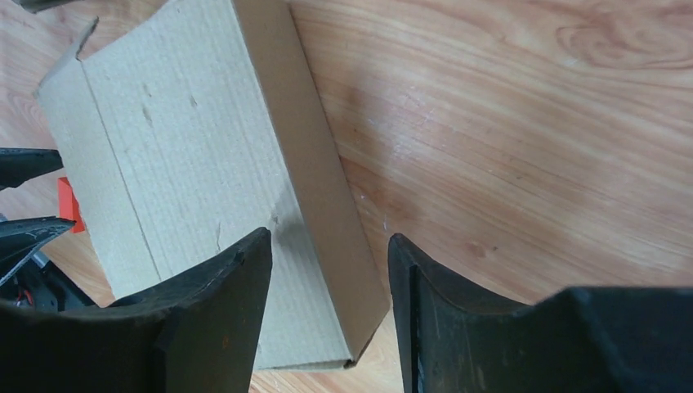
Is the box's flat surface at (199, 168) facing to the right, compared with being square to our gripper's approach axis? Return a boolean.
false

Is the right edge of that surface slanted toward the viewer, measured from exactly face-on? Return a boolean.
true

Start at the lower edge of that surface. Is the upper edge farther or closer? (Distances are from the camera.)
closer

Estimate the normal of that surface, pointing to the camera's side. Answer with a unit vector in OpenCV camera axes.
[-0.33, 0.19, -0.93]

